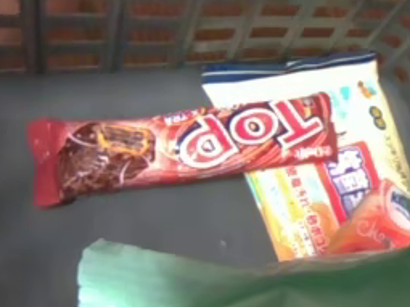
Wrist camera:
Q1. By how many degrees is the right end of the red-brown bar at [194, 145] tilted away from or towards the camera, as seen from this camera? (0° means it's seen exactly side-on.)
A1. away from the camera by 6 degrees

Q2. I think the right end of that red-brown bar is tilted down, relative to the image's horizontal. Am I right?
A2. no

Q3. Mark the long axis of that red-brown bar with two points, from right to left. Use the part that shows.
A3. [333, 125] and [24, 170]

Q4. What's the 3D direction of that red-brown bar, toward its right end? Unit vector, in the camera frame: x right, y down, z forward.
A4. (0.98, -0.19, 0.11)

